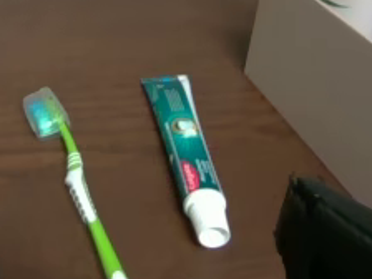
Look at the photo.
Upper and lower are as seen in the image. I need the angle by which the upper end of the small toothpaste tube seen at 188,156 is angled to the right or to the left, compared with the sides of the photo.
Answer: 18 degrees to the left
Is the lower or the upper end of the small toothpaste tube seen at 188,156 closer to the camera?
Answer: The lower end
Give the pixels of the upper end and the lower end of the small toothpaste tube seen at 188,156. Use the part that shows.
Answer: 161,74 and 217,247
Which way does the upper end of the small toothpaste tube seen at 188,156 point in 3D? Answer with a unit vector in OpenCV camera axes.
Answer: (-0.20, -0.69, 0.70)
